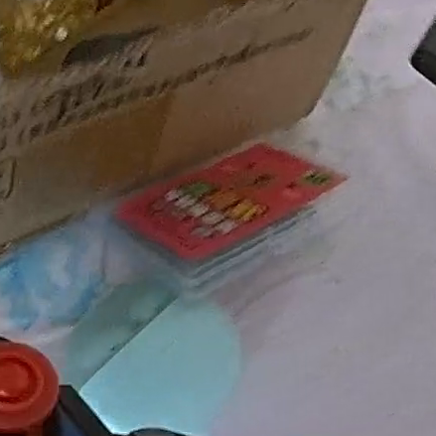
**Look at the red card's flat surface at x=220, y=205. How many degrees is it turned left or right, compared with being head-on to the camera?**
Right by 3°.

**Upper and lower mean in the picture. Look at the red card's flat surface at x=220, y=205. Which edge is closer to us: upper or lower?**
Lower.

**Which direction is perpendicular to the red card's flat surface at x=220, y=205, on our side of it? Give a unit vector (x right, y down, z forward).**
(0.02, -0.84, -0.54)

